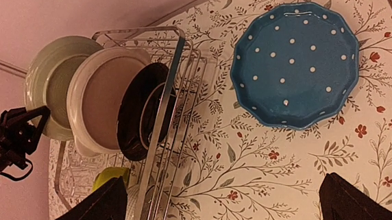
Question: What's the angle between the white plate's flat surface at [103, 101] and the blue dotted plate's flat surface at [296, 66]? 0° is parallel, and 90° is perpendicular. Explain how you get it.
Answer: Normal (right, down, forward): [0.78, 0.19, -0.60]
Other normal: [-0.59, -0.18, -0.79]
Result: 89 degrees

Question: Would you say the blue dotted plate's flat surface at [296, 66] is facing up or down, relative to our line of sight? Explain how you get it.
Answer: Normal (right, down, forward): [-0.59, -0.18, -0.79]
Result: Up

